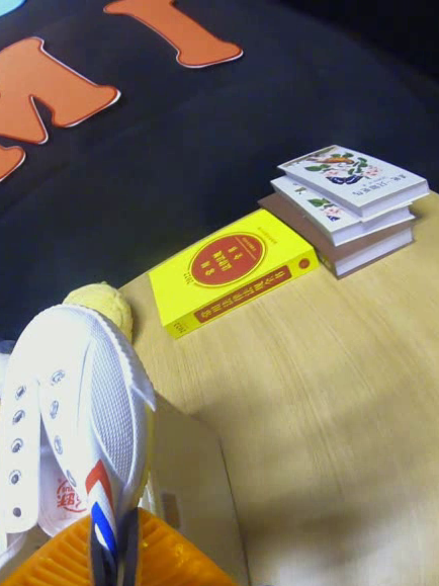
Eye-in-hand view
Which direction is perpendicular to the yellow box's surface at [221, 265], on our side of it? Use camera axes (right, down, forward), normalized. (-0.42, -0.66, -0.62)
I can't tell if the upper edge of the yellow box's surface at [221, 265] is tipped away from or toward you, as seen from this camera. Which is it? away
